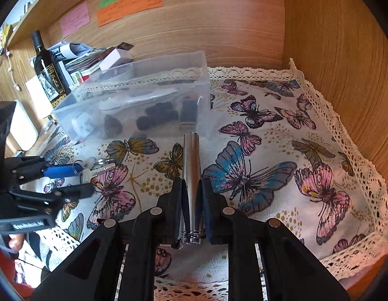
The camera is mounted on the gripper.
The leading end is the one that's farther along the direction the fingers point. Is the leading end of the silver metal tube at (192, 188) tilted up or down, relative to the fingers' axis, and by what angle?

35 degrees up

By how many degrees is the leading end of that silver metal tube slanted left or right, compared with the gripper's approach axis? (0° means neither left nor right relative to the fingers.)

2 degrees left

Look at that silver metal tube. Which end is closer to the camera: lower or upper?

Lower

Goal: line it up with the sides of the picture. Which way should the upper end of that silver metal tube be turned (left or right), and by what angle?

Turn it 2 degrees right

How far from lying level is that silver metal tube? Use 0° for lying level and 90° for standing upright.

2 degrees

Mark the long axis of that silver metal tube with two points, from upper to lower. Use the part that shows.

(190, 132) and (195, 243)

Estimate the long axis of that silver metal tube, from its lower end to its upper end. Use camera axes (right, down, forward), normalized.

x=-0.05, y=-0.78, z=0.62

